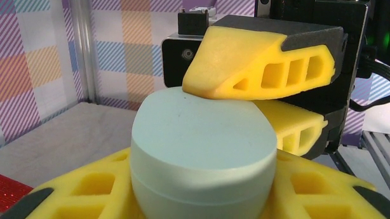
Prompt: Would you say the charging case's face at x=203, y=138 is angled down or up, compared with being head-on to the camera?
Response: up

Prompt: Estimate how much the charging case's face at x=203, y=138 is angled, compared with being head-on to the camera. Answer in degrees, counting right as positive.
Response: 6

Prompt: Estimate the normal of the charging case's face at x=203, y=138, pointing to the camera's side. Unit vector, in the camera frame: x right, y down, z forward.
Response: (0.05, -0.87, -0.50)

